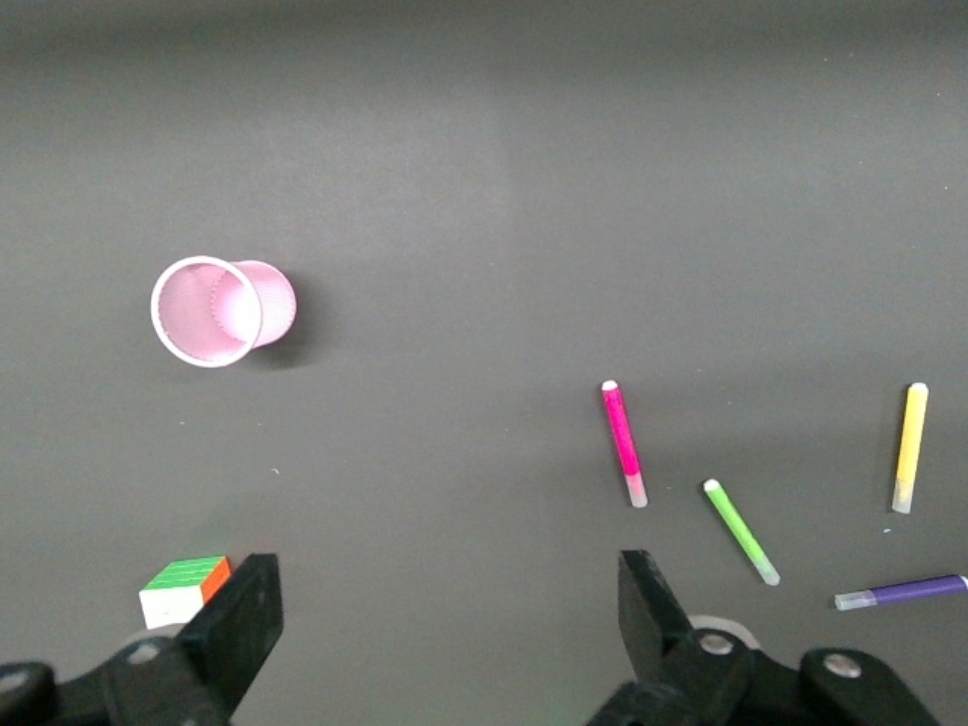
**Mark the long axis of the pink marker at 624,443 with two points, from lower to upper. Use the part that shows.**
641,507 and 608,380

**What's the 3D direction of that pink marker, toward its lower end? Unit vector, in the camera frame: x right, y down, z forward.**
x=0.28, y=0.95, z=0.15

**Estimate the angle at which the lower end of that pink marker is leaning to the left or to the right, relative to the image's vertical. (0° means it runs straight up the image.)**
14 degrees to the right.

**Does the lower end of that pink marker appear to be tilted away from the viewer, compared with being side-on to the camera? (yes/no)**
Yes.

